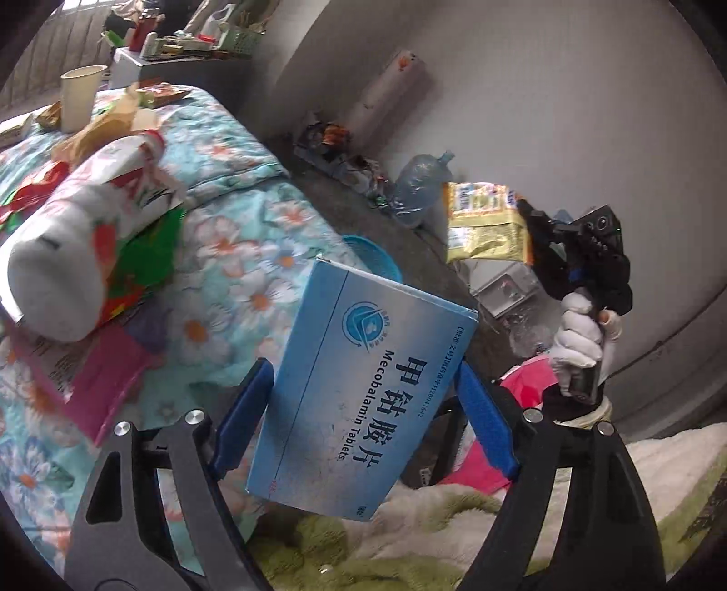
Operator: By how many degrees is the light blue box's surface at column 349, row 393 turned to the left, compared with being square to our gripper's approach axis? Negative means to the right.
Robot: -3
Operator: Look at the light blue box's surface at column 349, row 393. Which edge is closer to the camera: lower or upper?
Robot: upper
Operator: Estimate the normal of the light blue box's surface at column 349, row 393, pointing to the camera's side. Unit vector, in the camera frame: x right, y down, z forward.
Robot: x=0.06, y=0.08, z=-0.99
